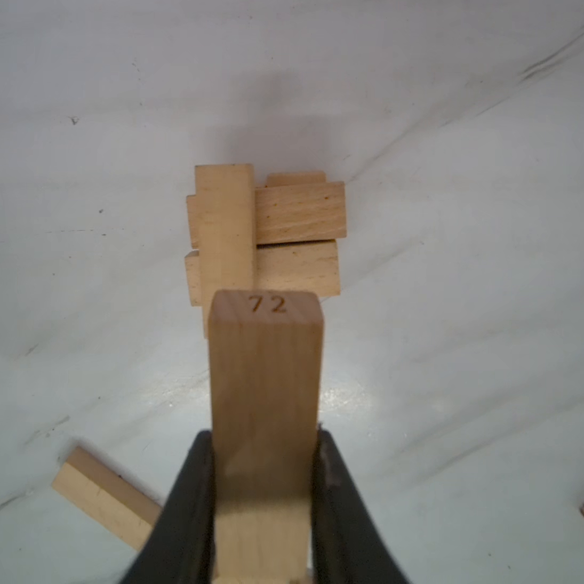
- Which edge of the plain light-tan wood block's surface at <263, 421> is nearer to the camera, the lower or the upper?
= the upper edge
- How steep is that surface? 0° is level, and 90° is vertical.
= 8 degrees
